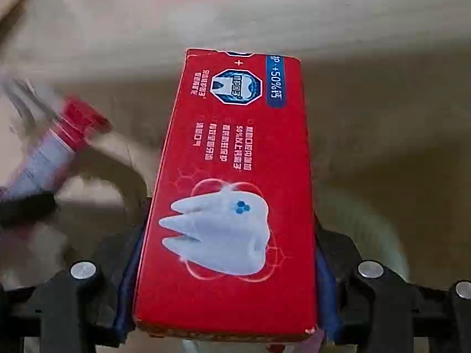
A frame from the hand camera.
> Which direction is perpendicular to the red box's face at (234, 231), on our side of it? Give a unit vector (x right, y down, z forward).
[0.09, -0.49, -0.87]
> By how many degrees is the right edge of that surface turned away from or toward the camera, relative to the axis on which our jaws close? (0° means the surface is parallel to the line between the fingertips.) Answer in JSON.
{"direction": "away", "degrees": 4}
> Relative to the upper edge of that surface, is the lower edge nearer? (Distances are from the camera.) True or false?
true
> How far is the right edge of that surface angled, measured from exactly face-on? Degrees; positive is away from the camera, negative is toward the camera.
5
